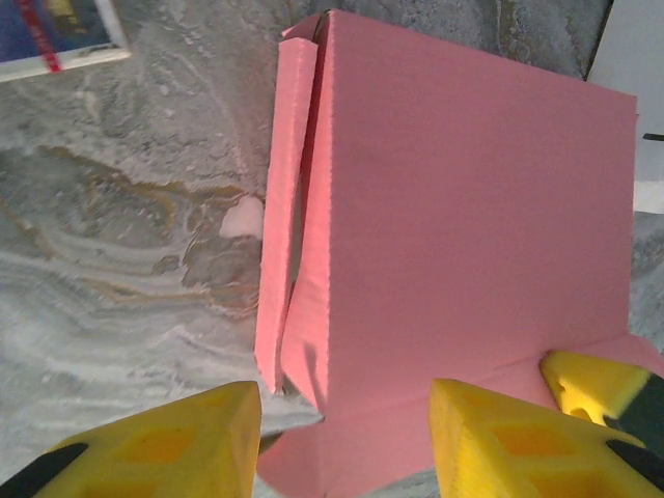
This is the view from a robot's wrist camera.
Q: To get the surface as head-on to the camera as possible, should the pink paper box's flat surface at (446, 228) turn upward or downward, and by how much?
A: Turn it 6 degrees up
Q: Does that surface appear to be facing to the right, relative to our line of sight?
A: Yep
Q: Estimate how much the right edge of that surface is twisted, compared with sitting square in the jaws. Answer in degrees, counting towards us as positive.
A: -31
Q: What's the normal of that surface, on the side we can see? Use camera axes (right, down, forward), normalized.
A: x=0.49, y=0.12, z=-0.86
